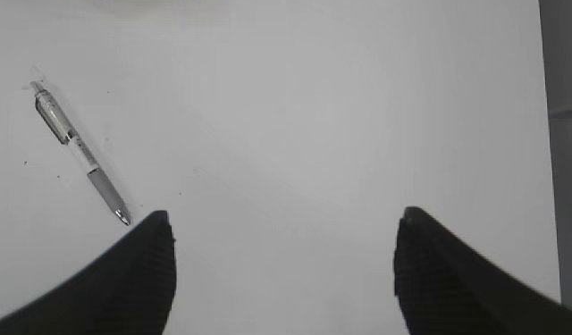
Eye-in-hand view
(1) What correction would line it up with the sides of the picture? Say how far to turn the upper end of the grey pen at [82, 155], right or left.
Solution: Turn it 36° right
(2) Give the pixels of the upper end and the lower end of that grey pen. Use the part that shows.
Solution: [30, 83] and [130, 223]
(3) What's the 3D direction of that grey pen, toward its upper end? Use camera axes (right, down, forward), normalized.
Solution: x=-0.59, y=-0.80, z=-0.02
